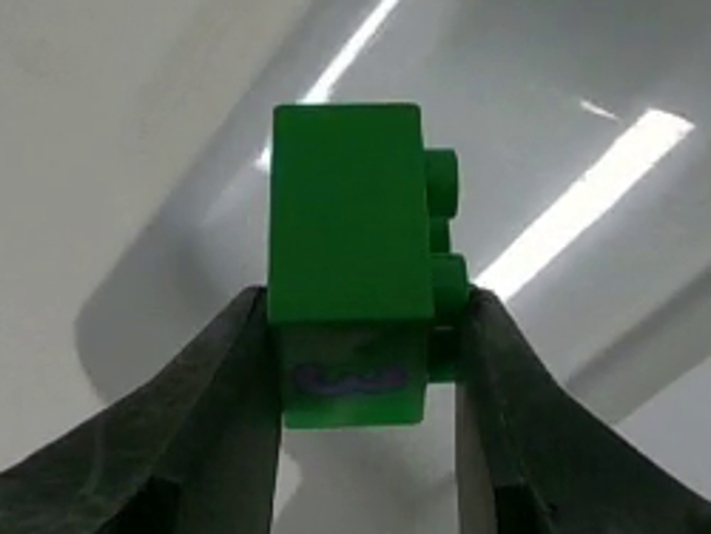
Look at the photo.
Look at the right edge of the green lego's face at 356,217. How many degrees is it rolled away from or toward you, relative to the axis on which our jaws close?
Away by 1°
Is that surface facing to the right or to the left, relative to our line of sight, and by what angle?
Left by 2°
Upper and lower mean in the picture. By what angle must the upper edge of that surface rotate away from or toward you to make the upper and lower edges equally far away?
Turn it toward me by 32°
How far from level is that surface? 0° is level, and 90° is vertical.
62°
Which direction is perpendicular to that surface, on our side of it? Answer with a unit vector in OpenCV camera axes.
[-0.03, -0.50, -0.87]
